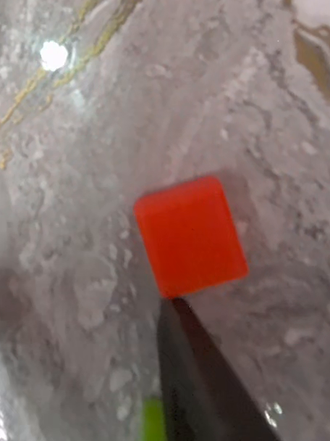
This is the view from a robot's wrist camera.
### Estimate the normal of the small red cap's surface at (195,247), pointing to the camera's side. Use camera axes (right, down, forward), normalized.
(0.10, 0.31, -0.95)

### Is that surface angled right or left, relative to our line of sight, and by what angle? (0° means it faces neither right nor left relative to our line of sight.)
9 deg right

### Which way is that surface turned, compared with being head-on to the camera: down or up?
down

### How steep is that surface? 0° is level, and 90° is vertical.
3 deg

